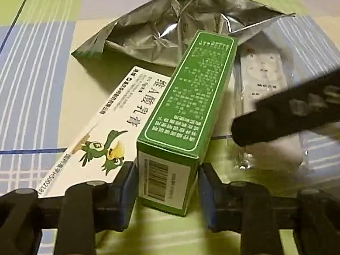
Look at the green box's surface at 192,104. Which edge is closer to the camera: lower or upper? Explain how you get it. Normal (right, down, forward): x=0.11, y=-0.65, z=-0.75
Result: the lower edge
